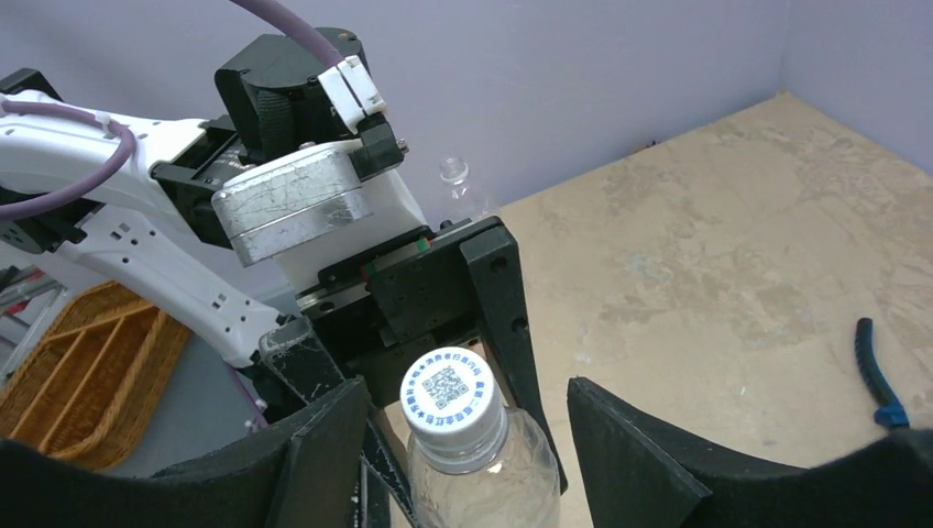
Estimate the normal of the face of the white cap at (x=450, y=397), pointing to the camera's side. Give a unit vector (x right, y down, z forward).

[-0.18, -0.63, -0.75]

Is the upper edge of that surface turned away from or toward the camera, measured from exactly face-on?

Away from the camera

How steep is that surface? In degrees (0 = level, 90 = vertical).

11°

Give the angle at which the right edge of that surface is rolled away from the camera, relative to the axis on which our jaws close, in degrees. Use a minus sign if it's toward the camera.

-10

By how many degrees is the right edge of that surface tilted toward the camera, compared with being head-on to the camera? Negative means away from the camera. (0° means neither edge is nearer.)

13

